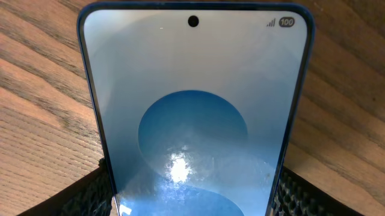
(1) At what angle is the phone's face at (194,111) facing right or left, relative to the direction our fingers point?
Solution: 1 deg left
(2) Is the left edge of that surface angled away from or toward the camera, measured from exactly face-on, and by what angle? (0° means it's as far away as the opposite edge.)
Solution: 1 deg away from the camera
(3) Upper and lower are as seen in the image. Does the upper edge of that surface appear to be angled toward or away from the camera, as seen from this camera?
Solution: Toward the camera
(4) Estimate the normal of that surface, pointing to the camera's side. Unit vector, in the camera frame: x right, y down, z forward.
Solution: [-0.02, 0.40, -0.92]
